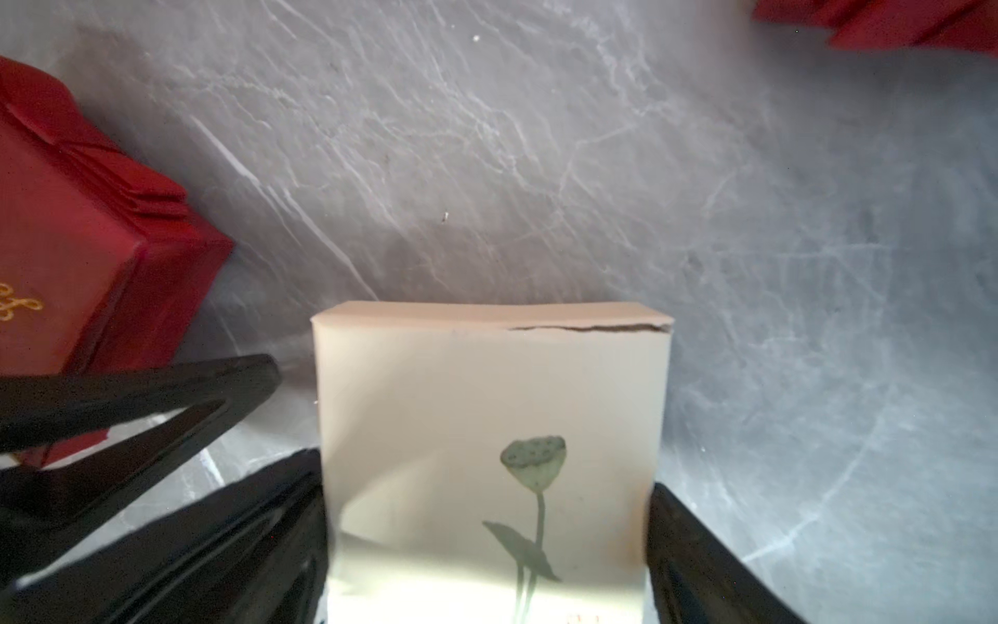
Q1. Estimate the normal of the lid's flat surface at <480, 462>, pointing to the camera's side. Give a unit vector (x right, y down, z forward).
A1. x=0.03, y=0.14, z=-0.99

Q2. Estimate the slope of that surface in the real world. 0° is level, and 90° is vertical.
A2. 6 deg

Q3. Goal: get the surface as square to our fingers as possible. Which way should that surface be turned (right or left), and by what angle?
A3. 0 deg

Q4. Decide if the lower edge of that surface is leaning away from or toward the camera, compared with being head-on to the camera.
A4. away

